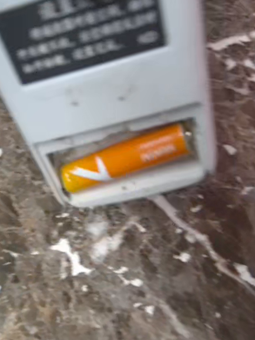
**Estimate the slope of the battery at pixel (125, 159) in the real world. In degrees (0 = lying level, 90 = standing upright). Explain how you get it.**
Ends: right (190, 134); left (61, 182)
Axis, left to right (right, down, forward): [0.90, -0.30, -0.32]
Up: [0.09, -0.47, -0.88]
Result: 30°

